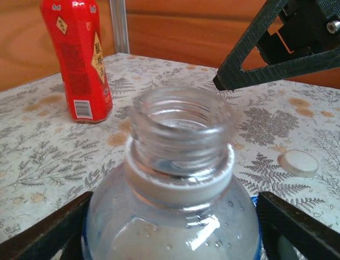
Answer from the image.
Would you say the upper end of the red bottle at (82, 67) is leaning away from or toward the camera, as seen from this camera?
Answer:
toward
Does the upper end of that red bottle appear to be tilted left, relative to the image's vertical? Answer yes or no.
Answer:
yes
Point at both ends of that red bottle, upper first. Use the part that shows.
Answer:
(67, 0) and (95, 123)
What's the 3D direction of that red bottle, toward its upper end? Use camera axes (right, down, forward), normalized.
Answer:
(0.00, -0.83, -0.56)
